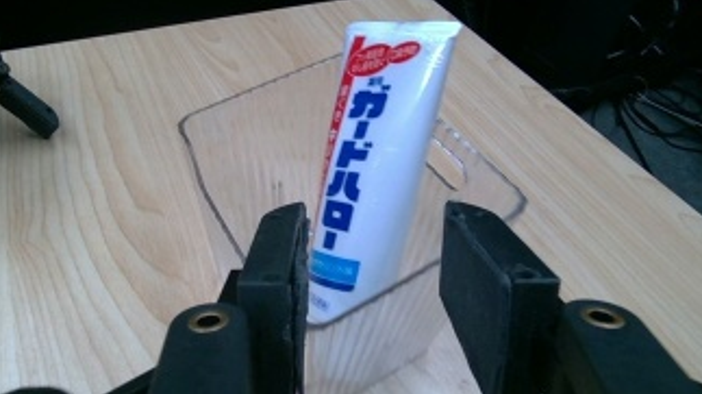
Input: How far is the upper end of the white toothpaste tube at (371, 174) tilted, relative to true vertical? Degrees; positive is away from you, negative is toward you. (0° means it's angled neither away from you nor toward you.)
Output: 37
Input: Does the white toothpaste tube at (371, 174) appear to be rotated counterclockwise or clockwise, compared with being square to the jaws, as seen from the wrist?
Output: CW
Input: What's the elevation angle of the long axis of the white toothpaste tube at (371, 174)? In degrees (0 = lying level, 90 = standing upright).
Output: 53 degrees
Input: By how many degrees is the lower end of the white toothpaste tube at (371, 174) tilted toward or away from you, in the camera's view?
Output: 8 degrees away
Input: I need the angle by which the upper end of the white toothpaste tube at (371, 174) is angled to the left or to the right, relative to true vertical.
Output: 1 degree right
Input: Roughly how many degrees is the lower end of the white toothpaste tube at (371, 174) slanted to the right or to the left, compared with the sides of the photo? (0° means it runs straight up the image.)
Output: 13 degrees left
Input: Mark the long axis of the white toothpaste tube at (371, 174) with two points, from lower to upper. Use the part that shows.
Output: (336, 329) and (407, 11)
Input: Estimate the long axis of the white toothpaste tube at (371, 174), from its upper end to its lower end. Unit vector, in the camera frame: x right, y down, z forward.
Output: x=-0.21, y=0.96, z=0.18
